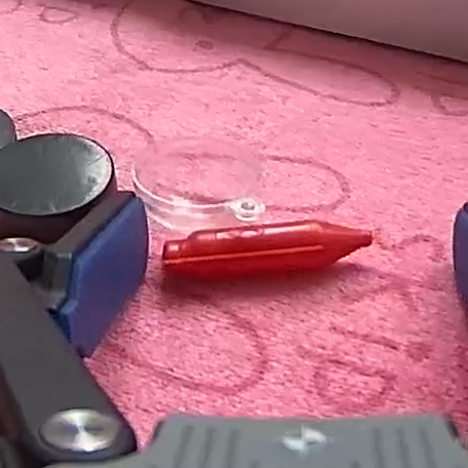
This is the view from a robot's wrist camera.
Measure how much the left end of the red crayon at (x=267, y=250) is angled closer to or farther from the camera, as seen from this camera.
closer to the camera by 3°
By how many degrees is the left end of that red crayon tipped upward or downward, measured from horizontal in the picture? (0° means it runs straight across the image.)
downward by 5°
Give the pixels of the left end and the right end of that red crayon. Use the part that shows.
(x=162, y=258) and (x=372, y=239)
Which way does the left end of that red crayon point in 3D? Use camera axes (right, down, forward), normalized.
(-1.00, 0.09, -0.02)
